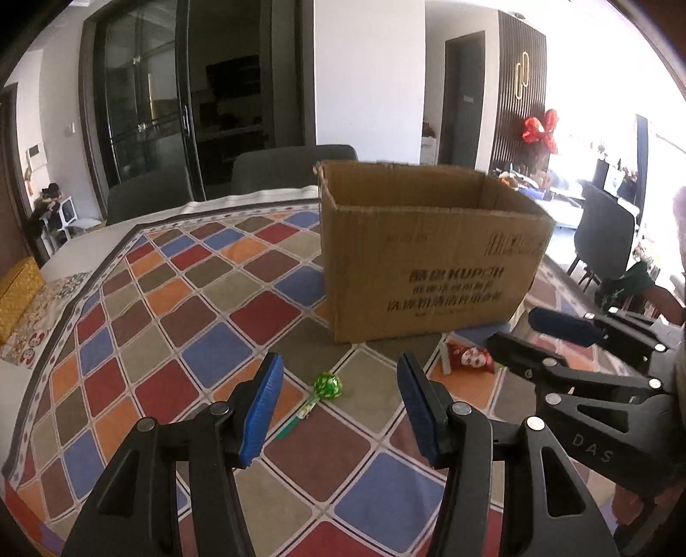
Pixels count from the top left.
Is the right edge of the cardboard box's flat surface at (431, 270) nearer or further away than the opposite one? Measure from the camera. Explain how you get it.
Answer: Normal (right, down, forward): (0.10, 0.63, -0.77)
Result: further away
